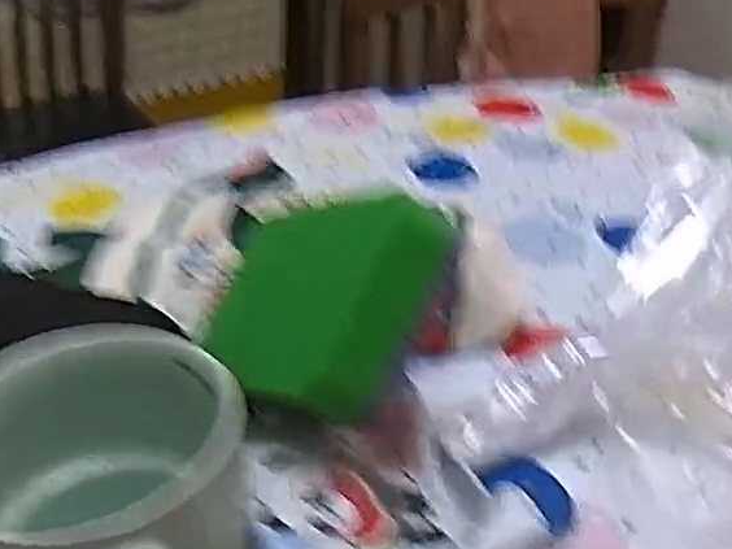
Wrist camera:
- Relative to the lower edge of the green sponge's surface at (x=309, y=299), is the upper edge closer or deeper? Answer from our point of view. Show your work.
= Normal (right, down, forward): (-0.75, -0.50, -0.43)
Result: Deeper
